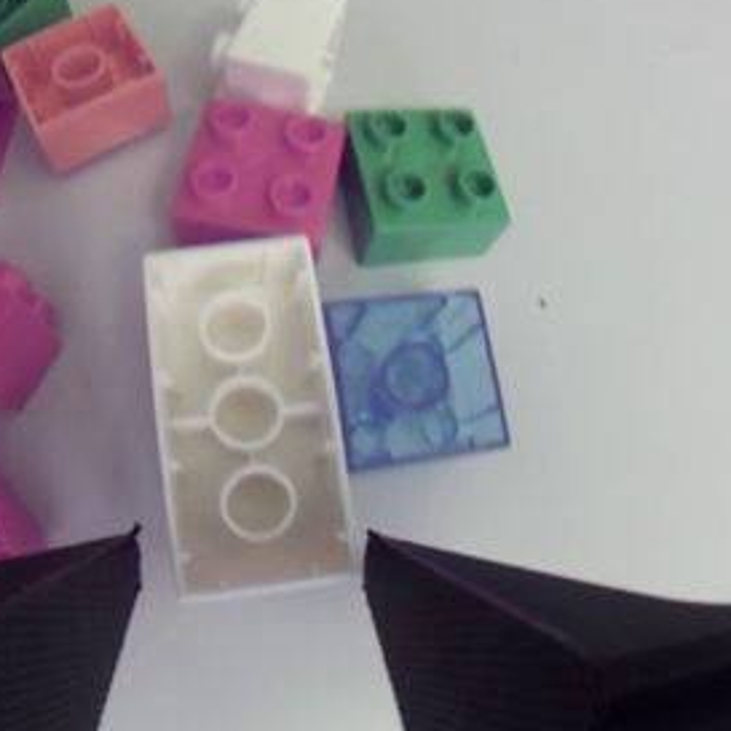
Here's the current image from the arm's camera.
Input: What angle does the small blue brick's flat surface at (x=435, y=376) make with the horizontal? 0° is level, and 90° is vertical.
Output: 2 degrees
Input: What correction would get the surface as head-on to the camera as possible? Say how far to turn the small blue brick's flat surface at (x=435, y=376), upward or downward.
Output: turn it 14 degrees downward
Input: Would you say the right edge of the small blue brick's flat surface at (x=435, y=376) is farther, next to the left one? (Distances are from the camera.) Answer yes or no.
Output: yes
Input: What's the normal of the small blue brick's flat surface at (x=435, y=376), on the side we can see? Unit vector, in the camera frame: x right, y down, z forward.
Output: (0.15, -0.24, -0.96)
